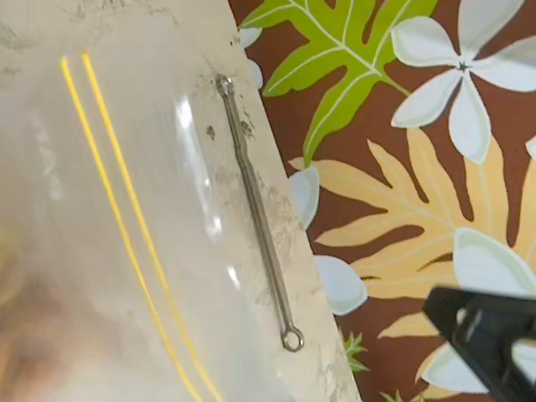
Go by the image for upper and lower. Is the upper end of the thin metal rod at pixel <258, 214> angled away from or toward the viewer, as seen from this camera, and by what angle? away by 9 deg
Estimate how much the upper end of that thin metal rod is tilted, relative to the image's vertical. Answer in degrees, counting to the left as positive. 15
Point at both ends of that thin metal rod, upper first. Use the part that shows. <221, 74> and <294, 351>
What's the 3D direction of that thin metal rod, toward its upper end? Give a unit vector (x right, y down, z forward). x=-0.27, y=-0.95, z=0.16
